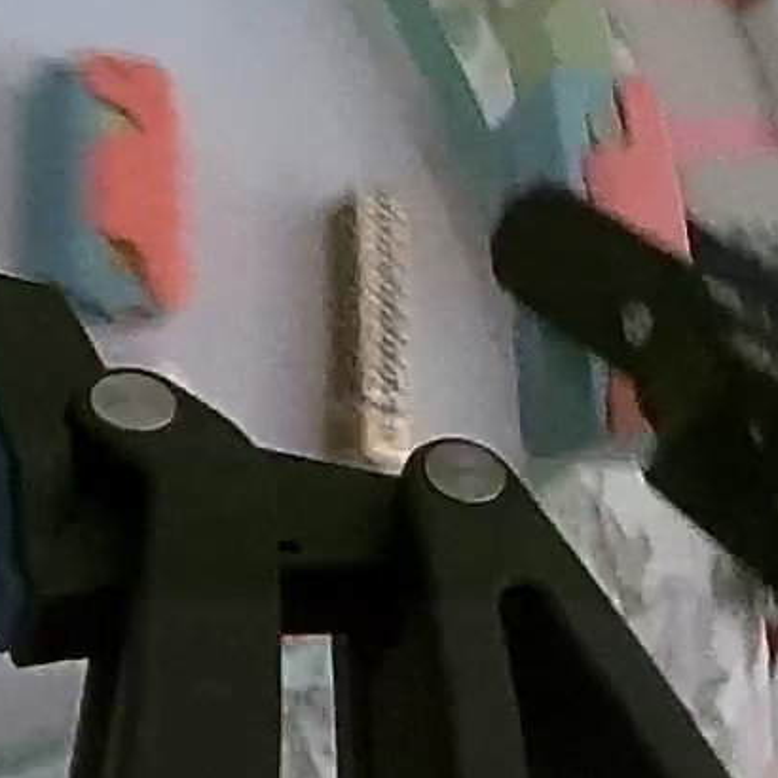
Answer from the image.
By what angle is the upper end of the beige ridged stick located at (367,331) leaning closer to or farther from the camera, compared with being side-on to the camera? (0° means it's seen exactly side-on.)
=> farther by 17 degrees
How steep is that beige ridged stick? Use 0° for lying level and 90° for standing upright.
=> 0 degrees
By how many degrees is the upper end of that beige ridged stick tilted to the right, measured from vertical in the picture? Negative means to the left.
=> -1
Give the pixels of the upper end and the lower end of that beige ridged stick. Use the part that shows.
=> (361,191) and (367,470)
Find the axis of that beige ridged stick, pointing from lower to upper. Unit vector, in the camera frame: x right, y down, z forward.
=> (-0.07, -0.97, 0.24)
